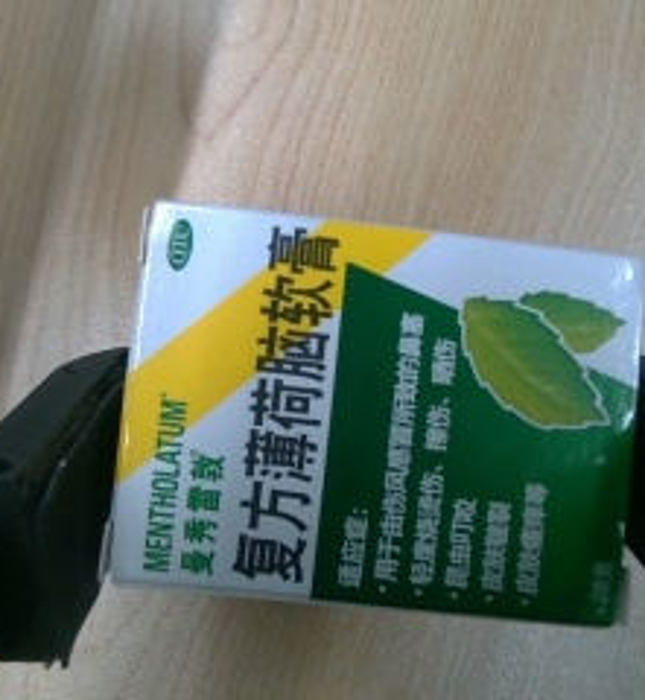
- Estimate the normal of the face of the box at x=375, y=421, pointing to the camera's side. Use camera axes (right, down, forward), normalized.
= (0.07, -0.06, -1.00)
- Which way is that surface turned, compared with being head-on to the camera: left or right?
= Right.
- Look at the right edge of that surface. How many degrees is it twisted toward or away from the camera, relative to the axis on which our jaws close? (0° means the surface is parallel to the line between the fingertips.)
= Away from the camera by 2 degrees.
